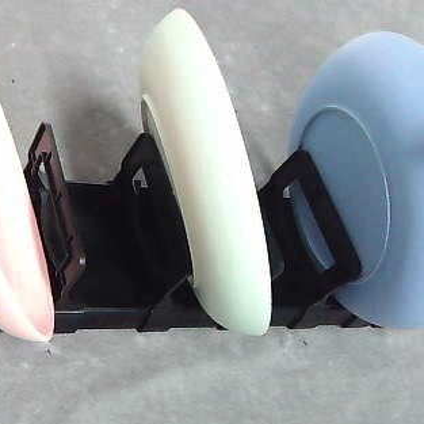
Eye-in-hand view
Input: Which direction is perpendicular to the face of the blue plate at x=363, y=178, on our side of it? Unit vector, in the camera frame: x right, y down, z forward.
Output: (-0.89, 0.19, -0.41)
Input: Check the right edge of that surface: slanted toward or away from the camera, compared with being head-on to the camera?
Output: Toward.
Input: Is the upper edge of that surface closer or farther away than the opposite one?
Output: Closer.
